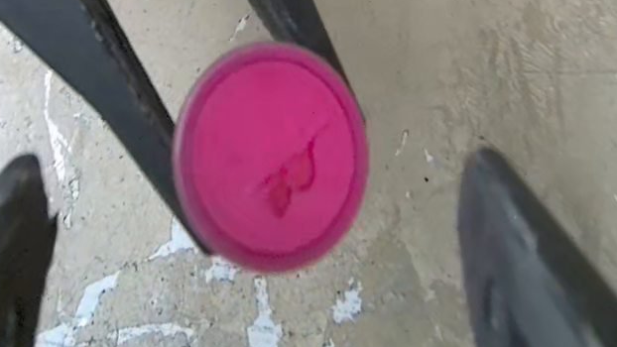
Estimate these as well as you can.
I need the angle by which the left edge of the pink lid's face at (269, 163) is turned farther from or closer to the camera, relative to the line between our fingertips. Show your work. Normal (right, down, forward): [0.08, 0.00, -1.00]
Line between the fingertips: [1.00, -0.01, 0.08]
Result: 0 deg
